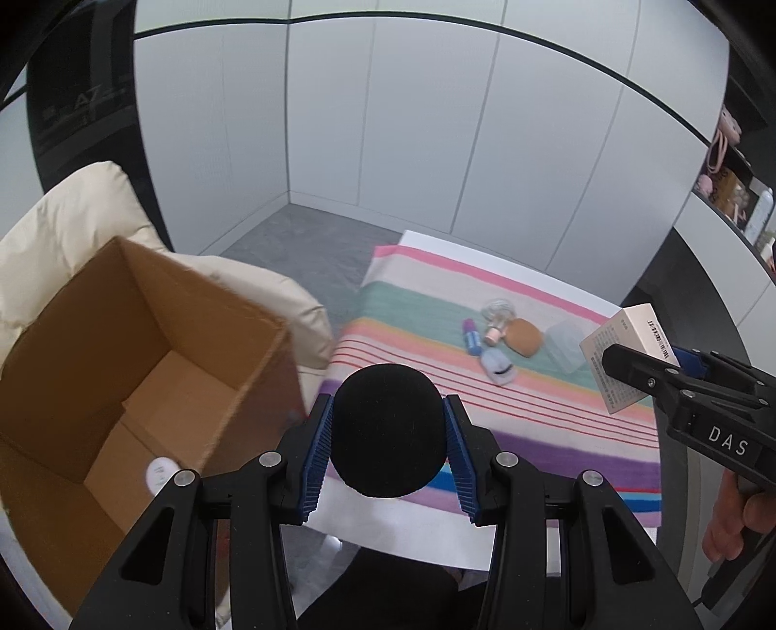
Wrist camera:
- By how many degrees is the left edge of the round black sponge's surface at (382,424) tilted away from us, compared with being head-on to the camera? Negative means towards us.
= -3
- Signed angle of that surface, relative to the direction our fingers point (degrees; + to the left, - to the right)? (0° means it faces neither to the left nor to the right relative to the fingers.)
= -4
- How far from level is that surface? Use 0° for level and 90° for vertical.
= 14 degrees.
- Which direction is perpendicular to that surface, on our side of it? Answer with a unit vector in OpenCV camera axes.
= [0.08, -0.46, -0.88]
